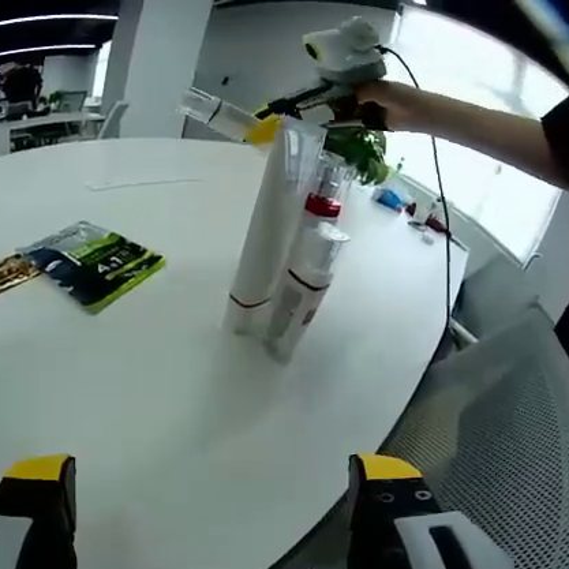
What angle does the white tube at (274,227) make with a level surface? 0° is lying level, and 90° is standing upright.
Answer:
87°.
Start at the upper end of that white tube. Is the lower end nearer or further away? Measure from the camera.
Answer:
Further away.
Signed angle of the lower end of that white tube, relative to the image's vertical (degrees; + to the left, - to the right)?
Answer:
18
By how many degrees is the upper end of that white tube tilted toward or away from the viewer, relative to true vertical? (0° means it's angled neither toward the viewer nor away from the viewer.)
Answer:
Away by 3°.
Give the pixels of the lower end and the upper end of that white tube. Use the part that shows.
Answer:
(238,333) and (307,122)
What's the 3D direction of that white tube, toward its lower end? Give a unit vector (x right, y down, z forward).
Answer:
x=-0.34, y=0.81, z=0.48
